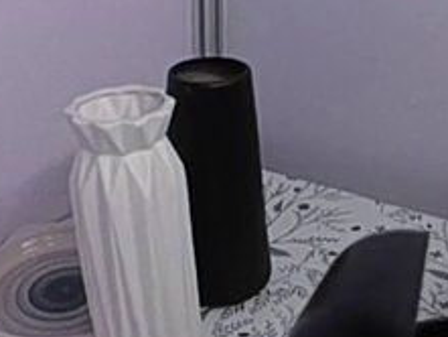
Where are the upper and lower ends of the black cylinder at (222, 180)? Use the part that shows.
(209, 57) and (239, 303)

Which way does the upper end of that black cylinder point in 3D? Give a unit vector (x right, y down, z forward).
x=-0.10, y=-0.91, z=-0.39

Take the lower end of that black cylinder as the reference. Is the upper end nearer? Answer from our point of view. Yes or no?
Yes.

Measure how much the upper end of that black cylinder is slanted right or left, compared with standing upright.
Left by 3 degrees.

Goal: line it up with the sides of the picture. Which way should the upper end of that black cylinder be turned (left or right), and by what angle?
Turn it right by 7 degrees.

